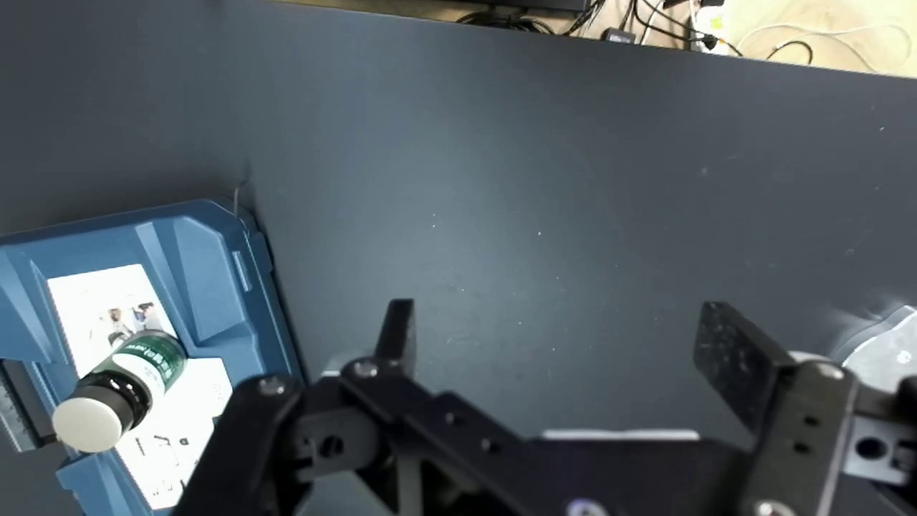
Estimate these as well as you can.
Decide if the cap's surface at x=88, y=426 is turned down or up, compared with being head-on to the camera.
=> down
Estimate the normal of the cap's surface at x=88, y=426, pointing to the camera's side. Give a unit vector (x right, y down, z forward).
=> x=0.02, y=0.33, z=-0.94
